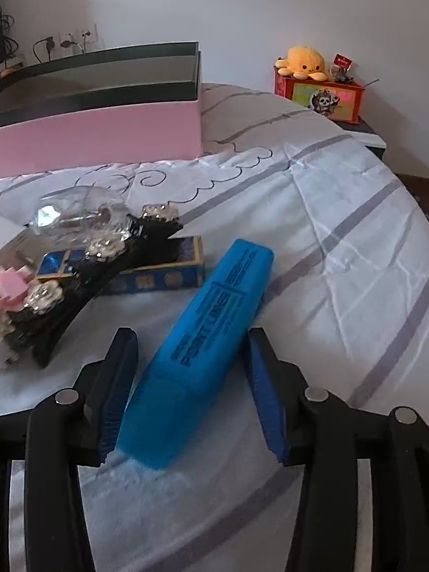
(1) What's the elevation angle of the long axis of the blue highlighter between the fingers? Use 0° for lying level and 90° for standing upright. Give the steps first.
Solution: Ends: upper (257, 242); lower (134, 459)
Axis, lower to upper (right, down, forward): (0.42, -0.71, 0.56)
Up: (0.01, -0.63, -0.78)
Result: 1 degree
